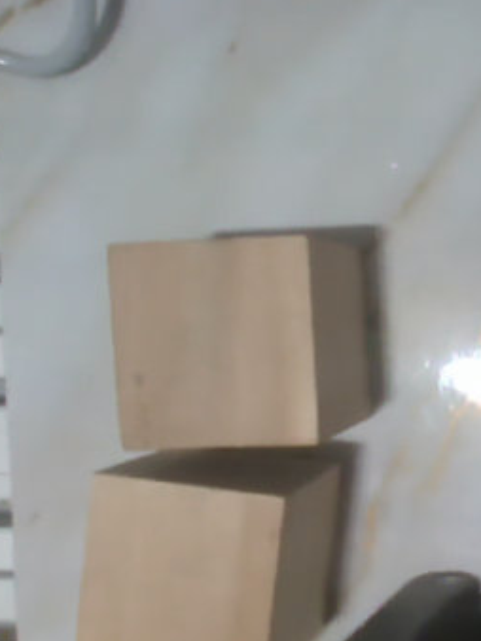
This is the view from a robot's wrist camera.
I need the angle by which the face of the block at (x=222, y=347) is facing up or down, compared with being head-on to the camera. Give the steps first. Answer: Normal (right, down, forward): x=-0.39, y=0.04, z=-0.92
Result: 4 deg down
